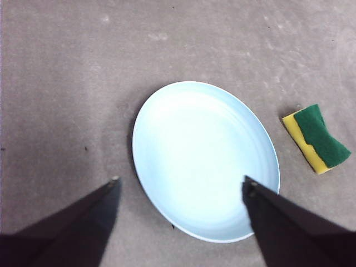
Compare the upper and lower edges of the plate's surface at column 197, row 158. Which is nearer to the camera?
The lower edge.

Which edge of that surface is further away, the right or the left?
The right edge.

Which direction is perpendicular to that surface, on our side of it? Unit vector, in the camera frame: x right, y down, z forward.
(0.38, -0.42, -0.83)

